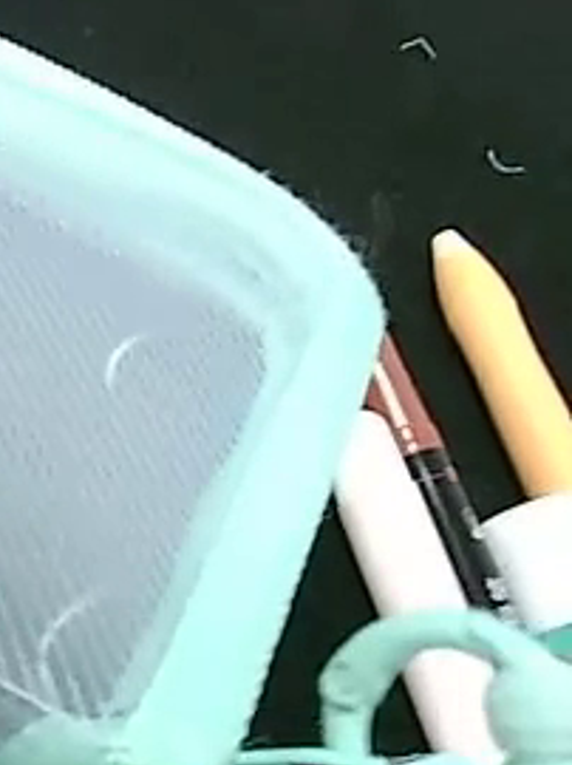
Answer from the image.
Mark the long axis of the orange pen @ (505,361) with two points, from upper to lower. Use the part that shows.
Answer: (446,230) and (563,494)
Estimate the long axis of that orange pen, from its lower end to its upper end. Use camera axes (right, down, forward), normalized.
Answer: x=-0.31, y=-0.83, z=0.46
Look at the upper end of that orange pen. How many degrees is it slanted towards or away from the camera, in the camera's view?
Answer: 25° away from the camera
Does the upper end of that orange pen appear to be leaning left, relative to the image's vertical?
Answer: Yep
